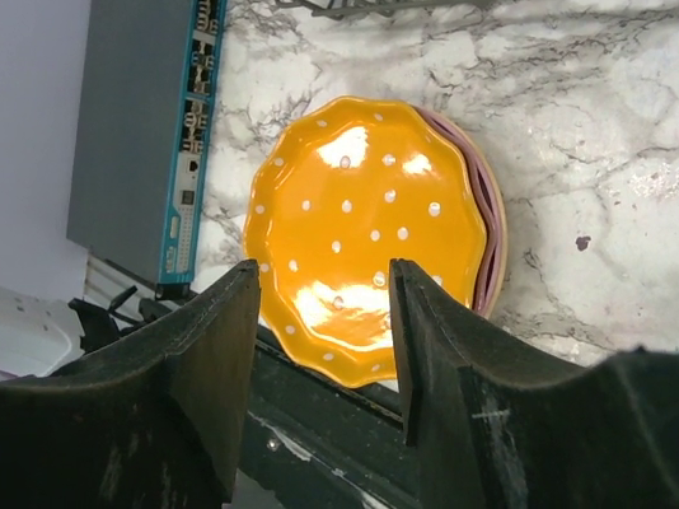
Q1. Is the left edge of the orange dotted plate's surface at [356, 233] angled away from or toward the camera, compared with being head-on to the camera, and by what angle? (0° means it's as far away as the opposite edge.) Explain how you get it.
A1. Normal (right, down, forward): x=-0.59, y=0.03, z=-0.80
Result: 34° away from the camera

